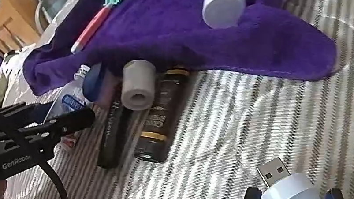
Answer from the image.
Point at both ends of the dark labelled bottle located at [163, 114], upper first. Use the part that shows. [179, 66] and [149, 162]
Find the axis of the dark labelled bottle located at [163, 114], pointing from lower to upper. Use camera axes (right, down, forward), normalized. (0.27, -0.85, 0.45)
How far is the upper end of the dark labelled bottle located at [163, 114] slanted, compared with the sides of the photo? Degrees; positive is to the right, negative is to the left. 17
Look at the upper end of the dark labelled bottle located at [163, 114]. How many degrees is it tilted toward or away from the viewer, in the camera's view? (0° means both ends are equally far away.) Away from the viewer by 24 degrees
